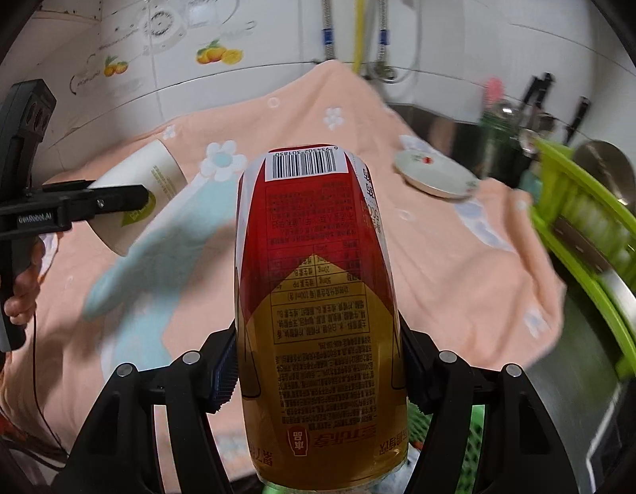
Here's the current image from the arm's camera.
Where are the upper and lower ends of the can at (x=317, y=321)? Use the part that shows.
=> (x=296, y=146) and (x=341, y=491)
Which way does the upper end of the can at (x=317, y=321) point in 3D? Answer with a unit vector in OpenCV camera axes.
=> (-0.13, -0.95, 0.29)
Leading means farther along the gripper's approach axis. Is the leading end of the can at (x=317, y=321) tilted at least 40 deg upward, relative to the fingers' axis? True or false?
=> true
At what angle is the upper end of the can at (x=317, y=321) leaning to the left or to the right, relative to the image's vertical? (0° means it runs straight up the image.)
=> left by 8 deg
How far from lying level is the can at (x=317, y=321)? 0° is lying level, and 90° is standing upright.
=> 29 deg
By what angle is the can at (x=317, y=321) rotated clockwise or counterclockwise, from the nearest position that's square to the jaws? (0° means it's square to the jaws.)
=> CCW by 9 deg
